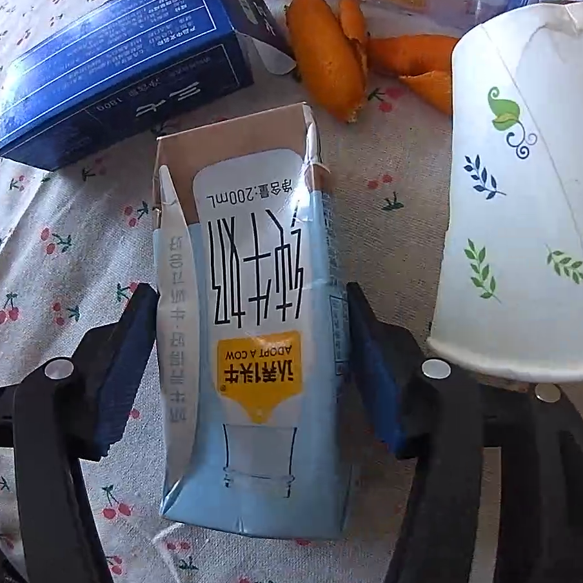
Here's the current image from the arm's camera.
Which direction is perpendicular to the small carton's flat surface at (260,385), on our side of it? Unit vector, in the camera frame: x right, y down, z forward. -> [-0.27, -0.17, -0.95]
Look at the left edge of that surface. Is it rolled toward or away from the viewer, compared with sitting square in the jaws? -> Away from the viewer
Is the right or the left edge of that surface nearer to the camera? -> The right edge
